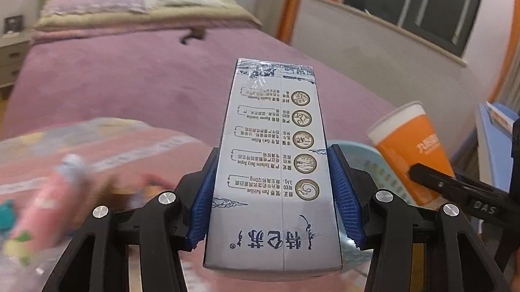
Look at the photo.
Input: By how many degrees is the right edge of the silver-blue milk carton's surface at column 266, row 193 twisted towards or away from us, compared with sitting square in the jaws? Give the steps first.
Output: Normal (right, down, forward): x=0.07, y=-0.49, z=-0.87
Line between the fingertips: x=1.00, y=0.01, z=-0.06
Result: 7 deg away from us
